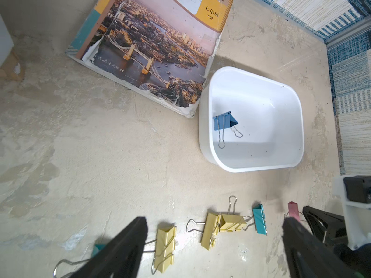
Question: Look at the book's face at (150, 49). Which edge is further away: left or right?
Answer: The right edge

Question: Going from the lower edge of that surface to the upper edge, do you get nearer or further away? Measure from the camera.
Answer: Further away

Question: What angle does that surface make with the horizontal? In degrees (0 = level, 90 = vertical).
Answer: 1 degree

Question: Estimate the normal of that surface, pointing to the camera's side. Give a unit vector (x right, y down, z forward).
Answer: (0.35, -0.09, -0.93)

